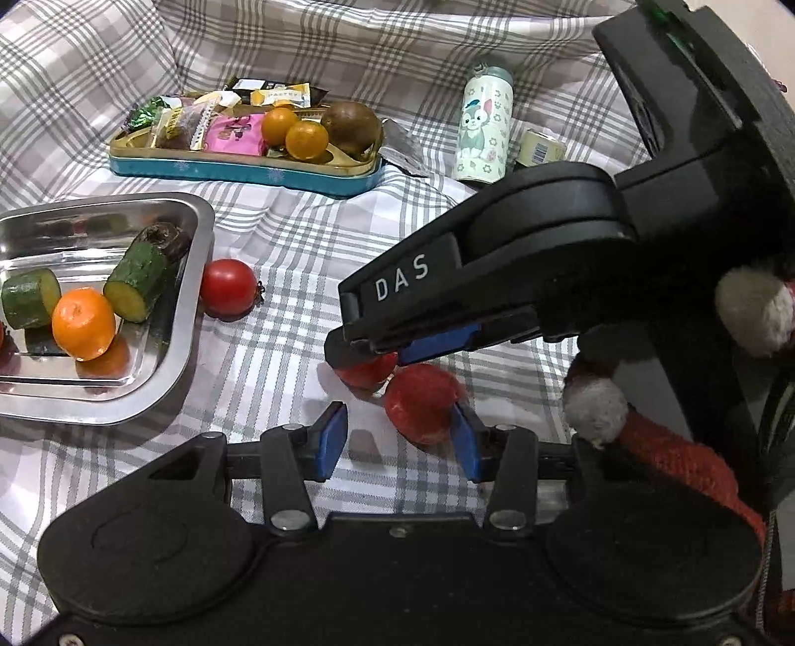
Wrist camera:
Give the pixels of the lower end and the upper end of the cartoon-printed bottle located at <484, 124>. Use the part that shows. <475, 186> and <491, 62>
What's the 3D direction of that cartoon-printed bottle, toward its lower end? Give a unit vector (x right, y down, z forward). x=-0.17, y=0.98, z=0.08
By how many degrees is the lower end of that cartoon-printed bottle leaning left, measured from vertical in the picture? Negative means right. 7
